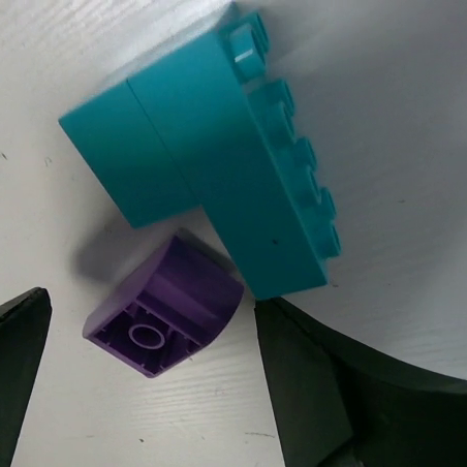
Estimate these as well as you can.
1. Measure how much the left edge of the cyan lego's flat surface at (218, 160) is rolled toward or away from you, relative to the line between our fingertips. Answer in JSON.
{"direction": "away", "degrees": 12}
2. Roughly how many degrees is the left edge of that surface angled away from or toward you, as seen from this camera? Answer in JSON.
{"direction": "away", "degrees": 7}
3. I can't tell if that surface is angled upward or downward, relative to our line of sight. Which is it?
down
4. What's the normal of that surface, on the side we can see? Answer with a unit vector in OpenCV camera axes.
(-0.09, 0.59, -0.80)
